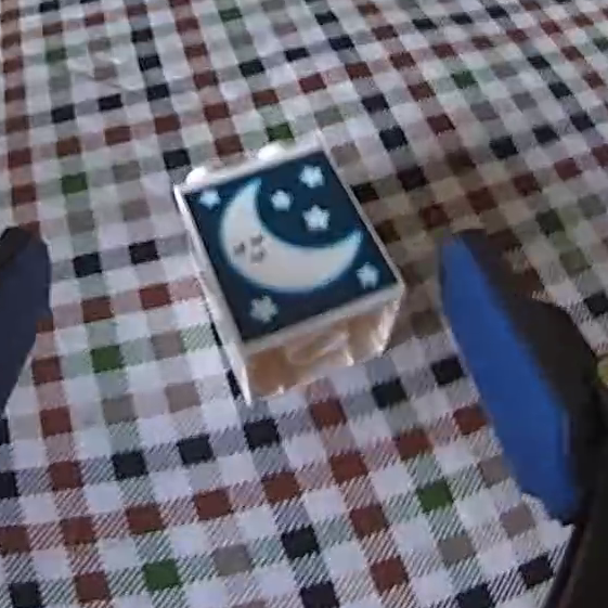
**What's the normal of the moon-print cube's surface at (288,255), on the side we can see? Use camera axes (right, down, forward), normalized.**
x=0.03, y=-0.41, z=-0.91

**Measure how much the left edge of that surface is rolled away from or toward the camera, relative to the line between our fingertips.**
4 degrees away.

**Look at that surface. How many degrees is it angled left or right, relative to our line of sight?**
1 degree right.

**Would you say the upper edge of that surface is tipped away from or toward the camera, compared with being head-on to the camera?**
Away.

